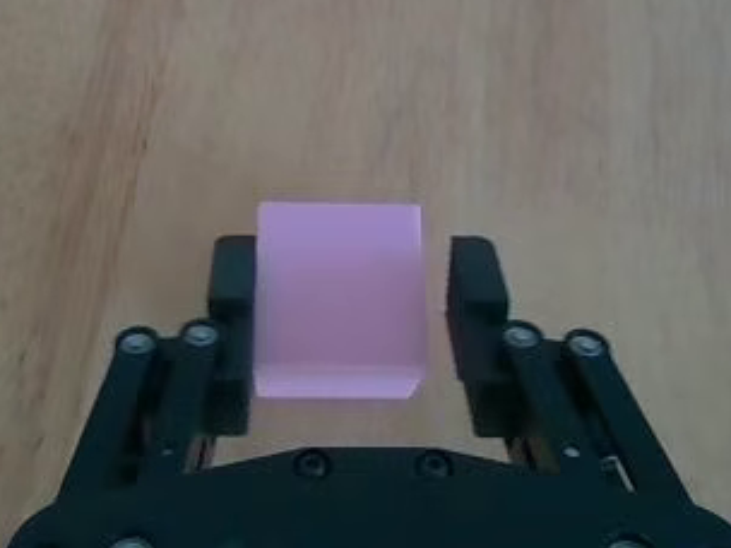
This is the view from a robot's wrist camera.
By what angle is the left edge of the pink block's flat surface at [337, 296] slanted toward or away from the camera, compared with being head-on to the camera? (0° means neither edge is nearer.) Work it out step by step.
Normal (right, down, forward): x=0.09, y=-0.32, z=-0.94
Result: 4 deg toward
